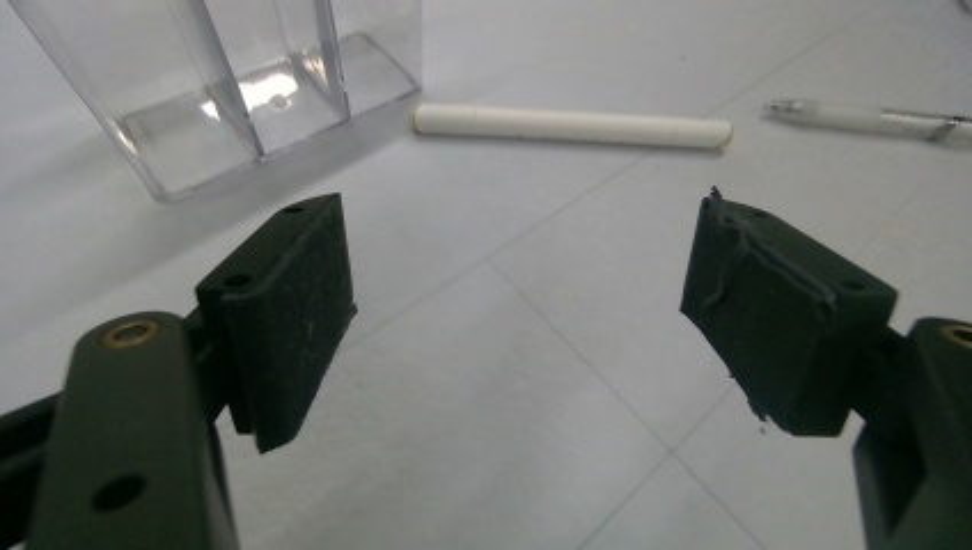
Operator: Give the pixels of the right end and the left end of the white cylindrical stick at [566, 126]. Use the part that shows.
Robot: [730, 136] and [413, 117]
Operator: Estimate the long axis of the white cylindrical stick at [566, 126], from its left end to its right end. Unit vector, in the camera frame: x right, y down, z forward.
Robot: x=1.00, y=0.04, z=0.06
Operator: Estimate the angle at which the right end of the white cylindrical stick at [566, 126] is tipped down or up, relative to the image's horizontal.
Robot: 3° down.
